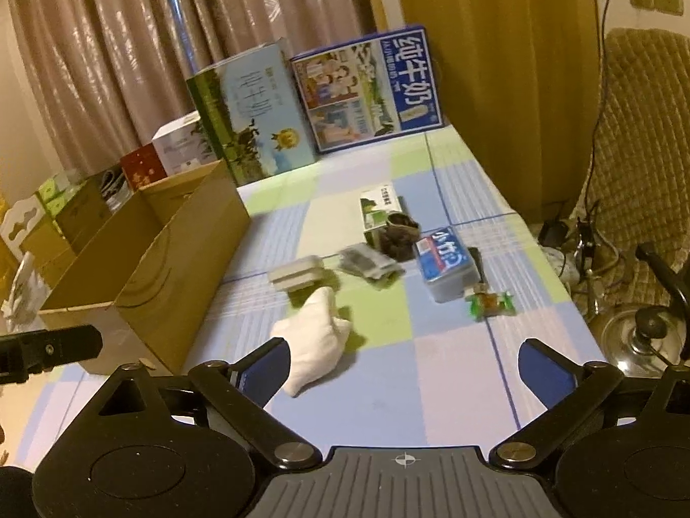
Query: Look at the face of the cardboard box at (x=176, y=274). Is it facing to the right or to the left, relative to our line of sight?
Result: Right
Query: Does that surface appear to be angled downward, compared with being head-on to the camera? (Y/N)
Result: N
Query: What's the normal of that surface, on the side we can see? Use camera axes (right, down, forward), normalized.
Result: (0.95, -0.14, -0.26)
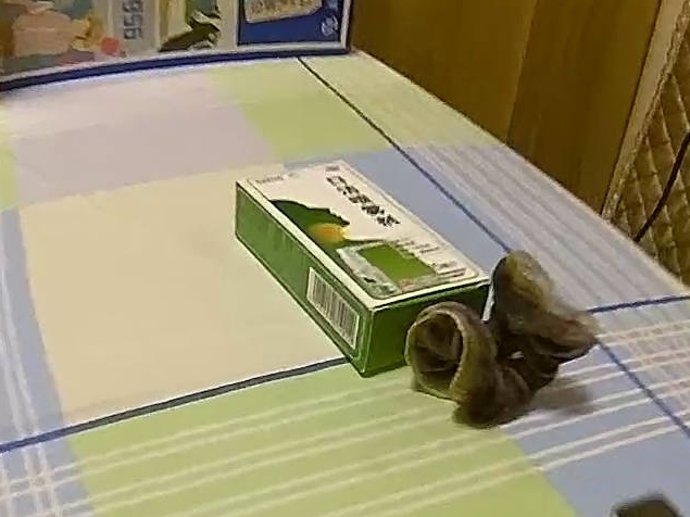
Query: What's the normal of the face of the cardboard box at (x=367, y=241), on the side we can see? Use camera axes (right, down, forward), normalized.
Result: (0.08, -0.85, -0.52)
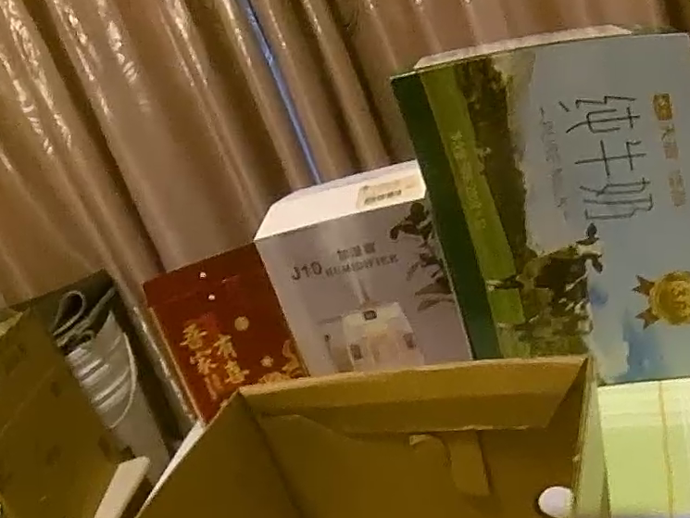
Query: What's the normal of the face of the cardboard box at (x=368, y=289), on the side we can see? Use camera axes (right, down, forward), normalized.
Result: (-0.18, 0.37, -0.91)
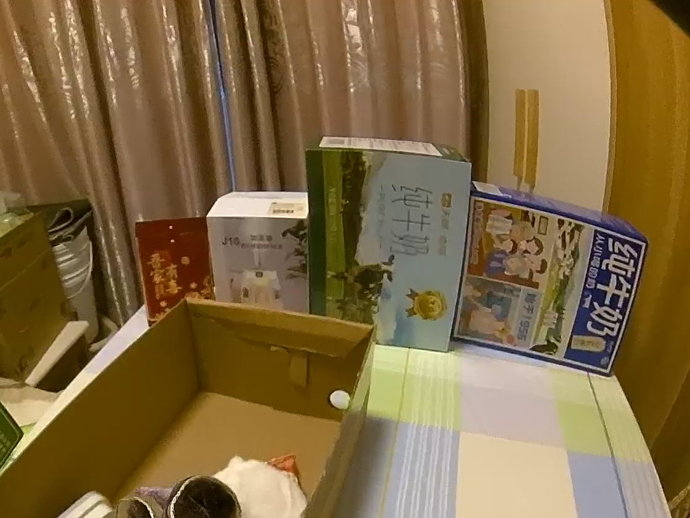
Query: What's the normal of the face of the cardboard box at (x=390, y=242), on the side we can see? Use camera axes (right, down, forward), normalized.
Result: (-0.05, 0.38, -0.92)
